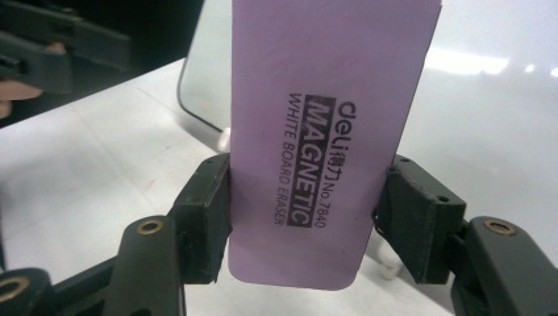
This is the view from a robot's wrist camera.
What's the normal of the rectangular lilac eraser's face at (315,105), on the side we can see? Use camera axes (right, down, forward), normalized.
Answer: [-0.06, 0.43, -0.90]
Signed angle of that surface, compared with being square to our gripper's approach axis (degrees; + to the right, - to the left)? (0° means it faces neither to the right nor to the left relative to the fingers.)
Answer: -4
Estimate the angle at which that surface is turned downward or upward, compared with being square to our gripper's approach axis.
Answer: 8 degrees down
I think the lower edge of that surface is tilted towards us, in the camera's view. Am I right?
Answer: no
